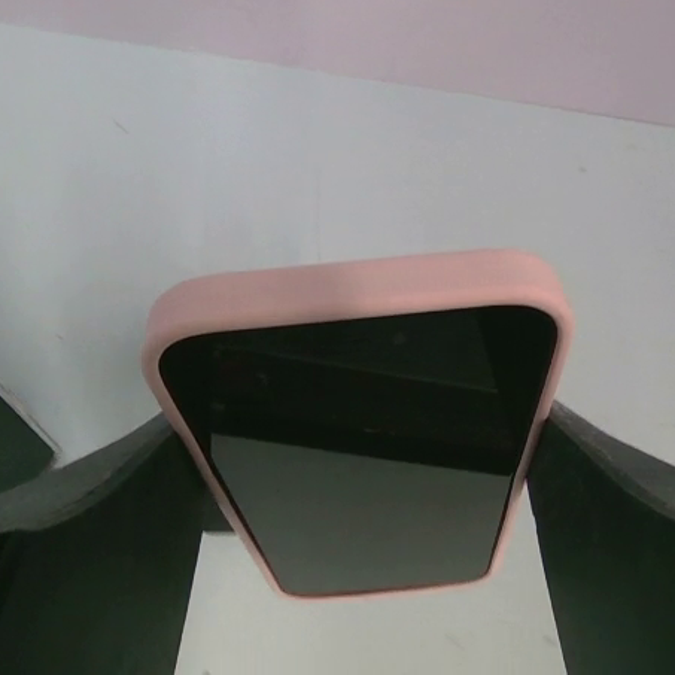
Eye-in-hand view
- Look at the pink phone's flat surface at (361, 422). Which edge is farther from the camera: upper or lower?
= The lower edge
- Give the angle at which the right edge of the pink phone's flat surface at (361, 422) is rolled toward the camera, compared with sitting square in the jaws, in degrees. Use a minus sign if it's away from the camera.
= -4
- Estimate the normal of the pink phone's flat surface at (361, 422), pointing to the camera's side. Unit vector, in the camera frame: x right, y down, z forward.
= [0.02, 0.75, -0.67]
